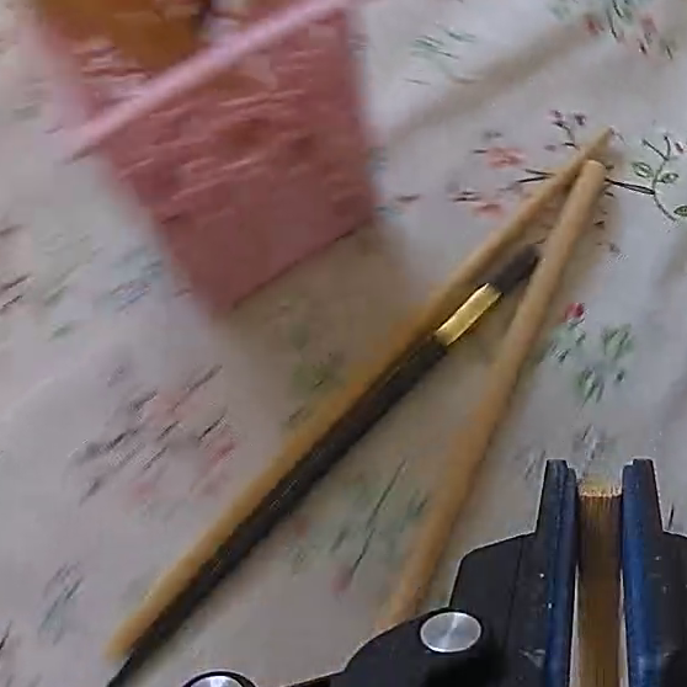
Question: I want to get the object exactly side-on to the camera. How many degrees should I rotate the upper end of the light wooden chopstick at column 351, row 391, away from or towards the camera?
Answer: Turn it 7 degrees towards the camera

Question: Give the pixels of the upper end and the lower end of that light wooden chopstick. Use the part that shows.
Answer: column 613, row 135 and column 107, row 657

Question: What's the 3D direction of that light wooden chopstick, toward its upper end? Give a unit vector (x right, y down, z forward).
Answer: [0.71, -0.69, 0.14]

